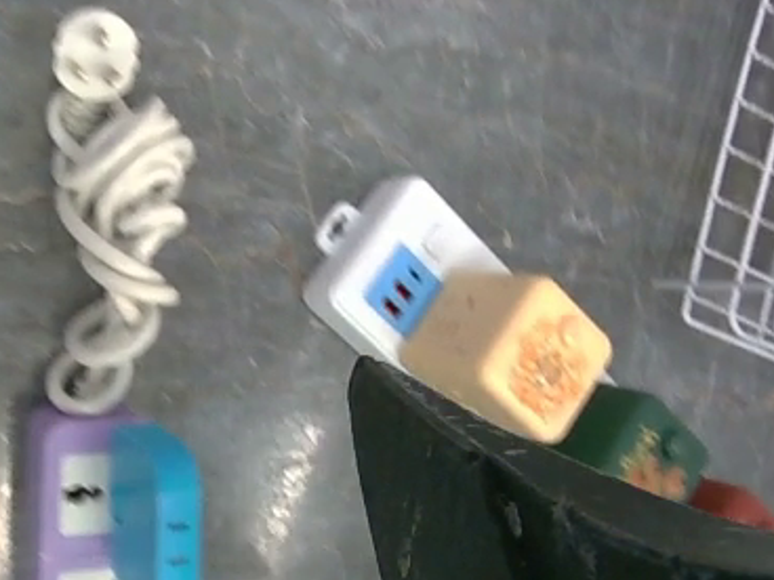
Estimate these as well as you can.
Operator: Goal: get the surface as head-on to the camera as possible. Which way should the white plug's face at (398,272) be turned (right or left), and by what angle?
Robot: turn it 36° left
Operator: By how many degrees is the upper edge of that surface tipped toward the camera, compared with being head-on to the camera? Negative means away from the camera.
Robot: 3
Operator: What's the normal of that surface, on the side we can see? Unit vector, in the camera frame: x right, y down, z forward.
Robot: (0.57, 0.06, -0.82)
